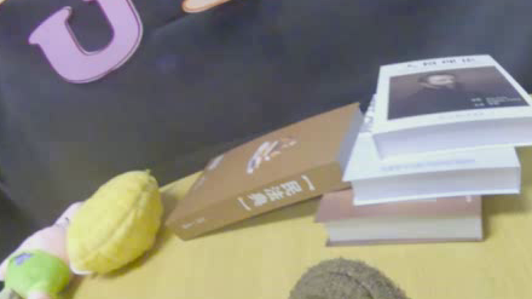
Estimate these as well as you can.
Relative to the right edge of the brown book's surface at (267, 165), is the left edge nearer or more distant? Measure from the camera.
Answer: more distant
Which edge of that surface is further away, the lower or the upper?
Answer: upper
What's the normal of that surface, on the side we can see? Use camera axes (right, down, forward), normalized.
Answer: x=-0.52, y=-0.79, z=-0.34
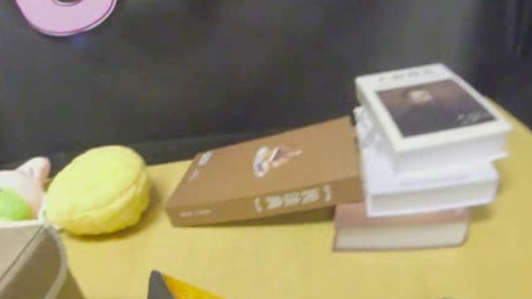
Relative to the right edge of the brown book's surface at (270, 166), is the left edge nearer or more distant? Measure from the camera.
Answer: more distant
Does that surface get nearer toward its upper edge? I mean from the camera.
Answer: no
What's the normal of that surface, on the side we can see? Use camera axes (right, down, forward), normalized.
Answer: x=-0.29, y=-0.84, z=-0.45
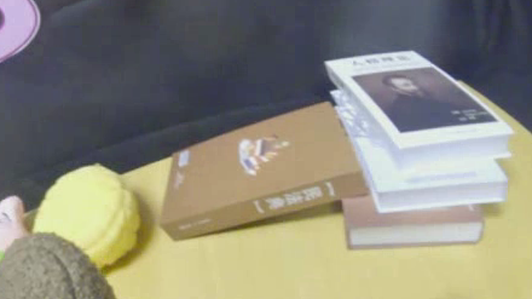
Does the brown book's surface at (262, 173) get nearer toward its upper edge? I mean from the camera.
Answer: no
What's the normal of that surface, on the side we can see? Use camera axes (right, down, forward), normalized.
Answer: x=-0.36, y=-0.74, z=-0.57
